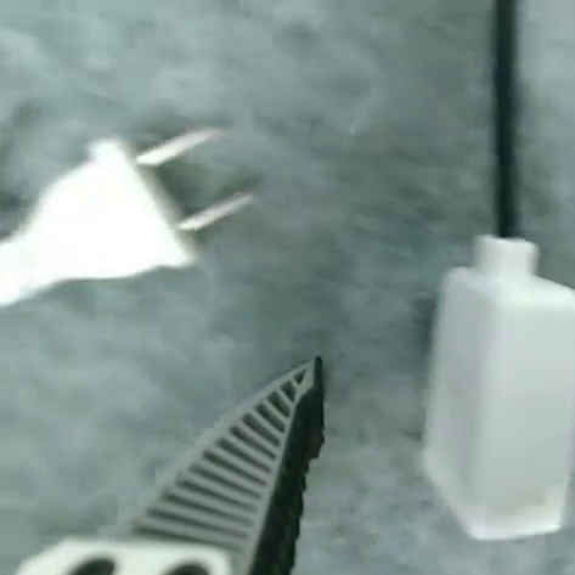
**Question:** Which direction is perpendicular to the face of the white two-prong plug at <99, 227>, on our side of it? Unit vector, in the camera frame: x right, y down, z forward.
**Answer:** x=0.08, y=0.18, z=-0.98

